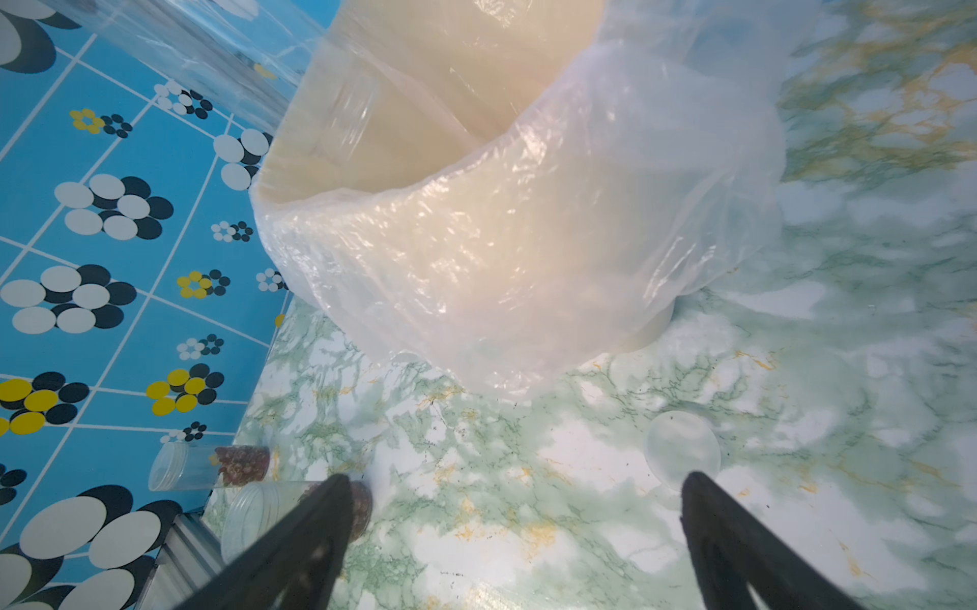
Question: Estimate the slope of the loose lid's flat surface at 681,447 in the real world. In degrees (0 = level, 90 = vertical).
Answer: 1 deg

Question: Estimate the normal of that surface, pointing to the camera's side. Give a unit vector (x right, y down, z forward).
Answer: x=-0.51, y=-0.35, z=-0.79

